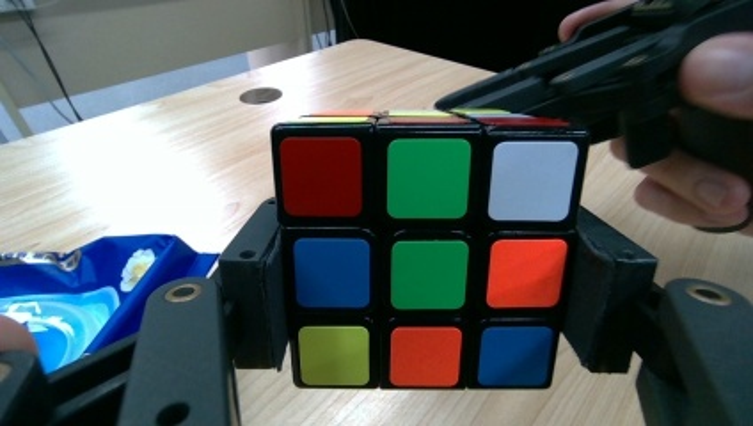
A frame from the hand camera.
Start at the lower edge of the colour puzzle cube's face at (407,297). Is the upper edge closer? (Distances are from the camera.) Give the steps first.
Normal (right, down, forward): (-0.05, 0.25, -0.97)
Result: yep

